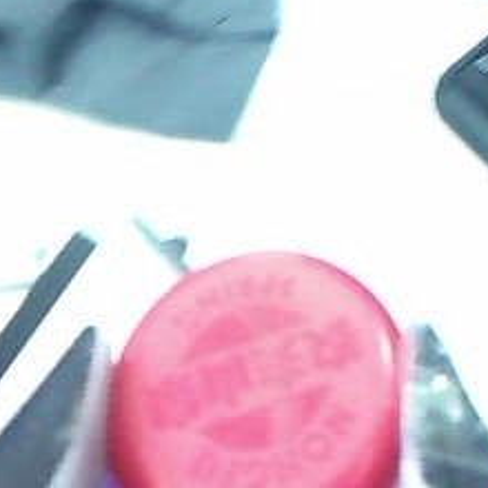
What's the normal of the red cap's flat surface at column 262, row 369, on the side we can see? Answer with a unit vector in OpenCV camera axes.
x=-0.16, y=-0.60, z=-0.78
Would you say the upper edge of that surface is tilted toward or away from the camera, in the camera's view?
away
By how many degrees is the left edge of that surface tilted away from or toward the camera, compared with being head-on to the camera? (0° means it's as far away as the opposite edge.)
away by 10 degrees
